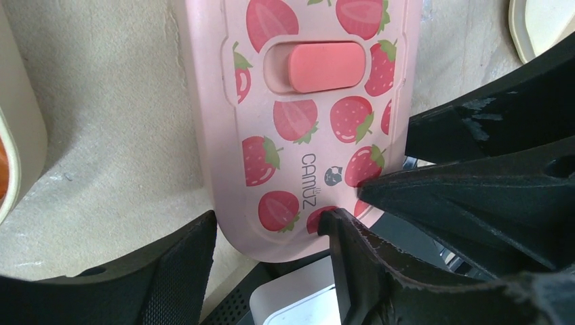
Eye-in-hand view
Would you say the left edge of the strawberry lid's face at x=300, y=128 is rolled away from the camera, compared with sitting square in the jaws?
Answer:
No.
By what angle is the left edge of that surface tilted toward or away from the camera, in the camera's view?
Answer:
Toward the camera by 26°.
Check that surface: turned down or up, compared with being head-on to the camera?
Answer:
Down.
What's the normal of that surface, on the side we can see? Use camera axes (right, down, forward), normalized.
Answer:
[0.39, 0.32, -0.86]
